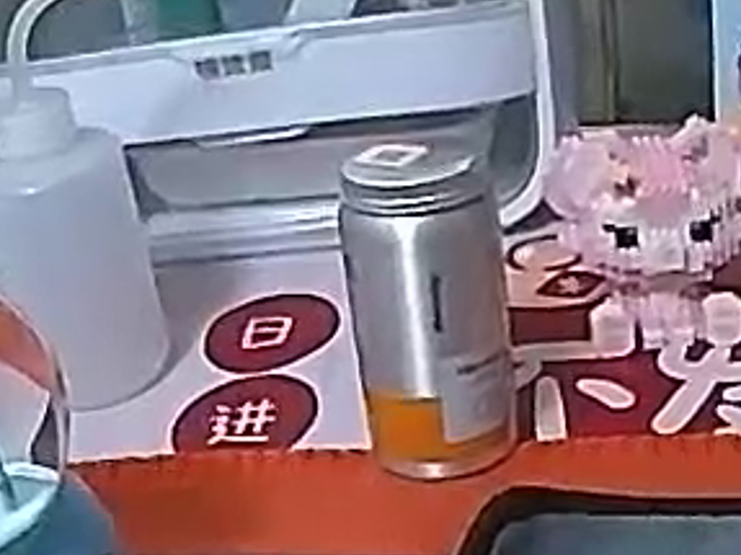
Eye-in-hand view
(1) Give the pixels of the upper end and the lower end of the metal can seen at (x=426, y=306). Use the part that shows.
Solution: (x=408, y=134) and (x=445, y=479)
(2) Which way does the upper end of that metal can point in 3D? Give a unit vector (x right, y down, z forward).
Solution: [-0.12, -0.92, -0.37]
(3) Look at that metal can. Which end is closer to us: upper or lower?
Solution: Upper
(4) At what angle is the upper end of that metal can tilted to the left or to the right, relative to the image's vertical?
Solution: 6° left
